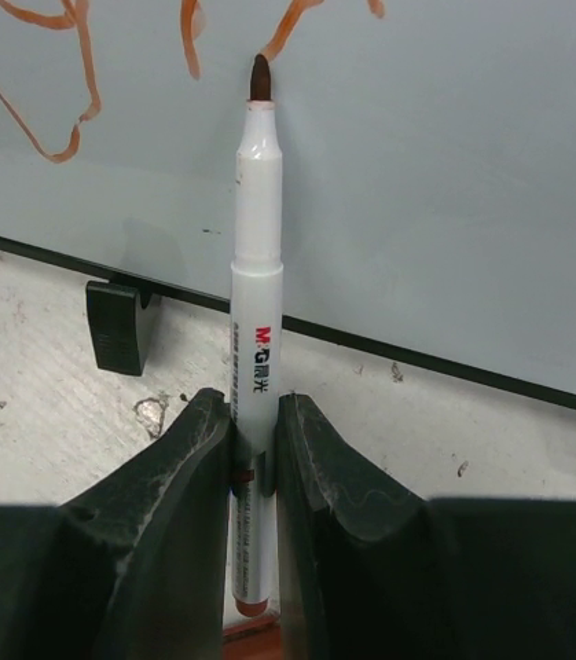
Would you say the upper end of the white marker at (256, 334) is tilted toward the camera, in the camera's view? yes
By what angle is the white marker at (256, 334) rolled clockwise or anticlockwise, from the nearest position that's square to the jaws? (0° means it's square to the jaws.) clockwise by 1 degree
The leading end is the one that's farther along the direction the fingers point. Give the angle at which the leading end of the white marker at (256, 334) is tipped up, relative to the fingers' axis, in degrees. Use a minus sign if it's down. 64
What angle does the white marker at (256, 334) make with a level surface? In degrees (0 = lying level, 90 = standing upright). 27 degrees
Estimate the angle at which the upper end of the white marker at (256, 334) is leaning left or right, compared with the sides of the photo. right by 1 degree
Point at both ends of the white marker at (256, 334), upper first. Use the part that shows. (261, 55) and (252, 615)
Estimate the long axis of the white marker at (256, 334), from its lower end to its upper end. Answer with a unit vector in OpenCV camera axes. [0.04, -0.91, -0.41]
